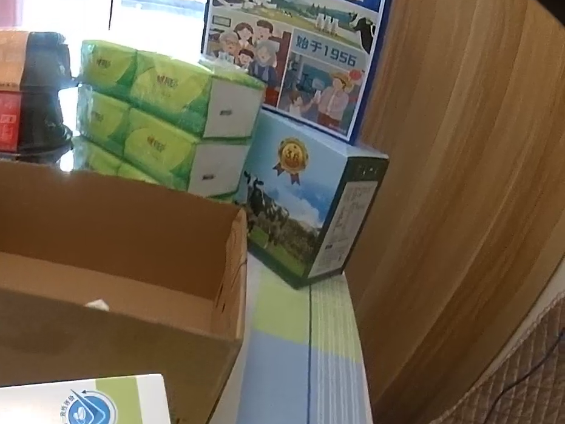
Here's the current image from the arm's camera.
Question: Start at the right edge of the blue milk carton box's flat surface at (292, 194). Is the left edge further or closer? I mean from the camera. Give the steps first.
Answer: Normal (right, down, forward): (-0.58, 0.13, -0.80)
Result: further

